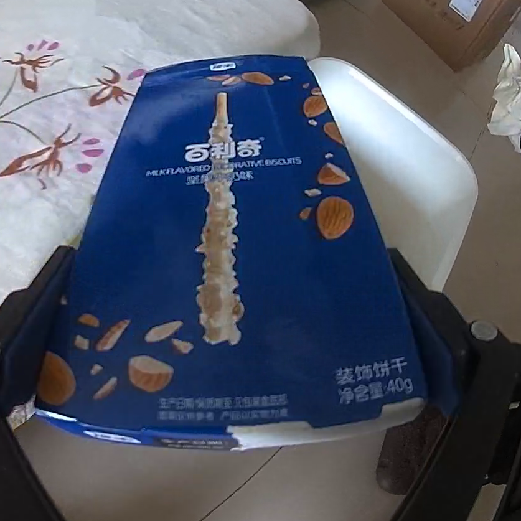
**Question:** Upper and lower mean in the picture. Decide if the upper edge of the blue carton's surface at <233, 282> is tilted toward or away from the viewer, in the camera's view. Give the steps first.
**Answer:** Normal (right, down, forward): x=-0.04, y=-0.58, z=-0.81
Result: away from the viewer

